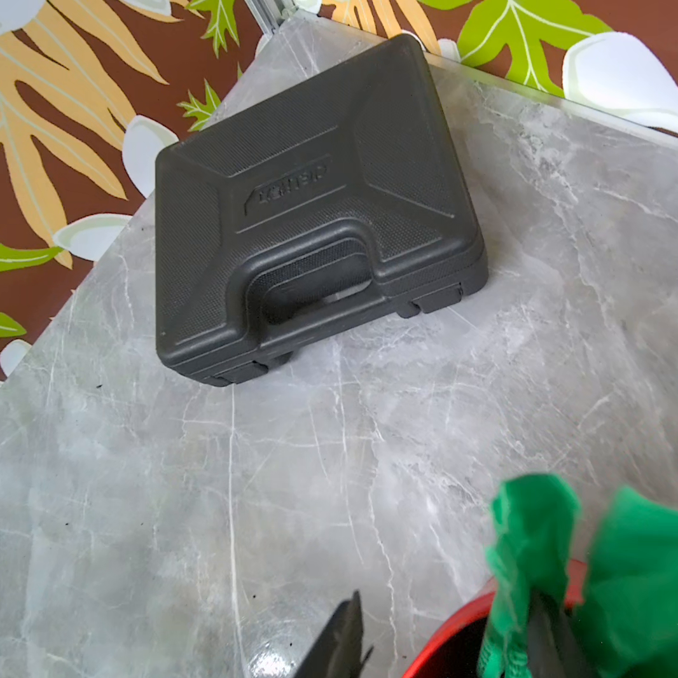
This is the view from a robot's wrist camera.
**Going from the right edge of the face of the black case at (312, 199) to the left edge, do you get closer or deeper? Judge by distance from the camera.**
Deeper

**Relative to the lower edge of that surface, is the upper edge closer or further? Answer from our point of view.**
Further

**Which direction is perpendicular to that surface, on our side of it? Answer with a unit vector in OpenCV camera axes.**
(-0.43, -0.36, -0.83)

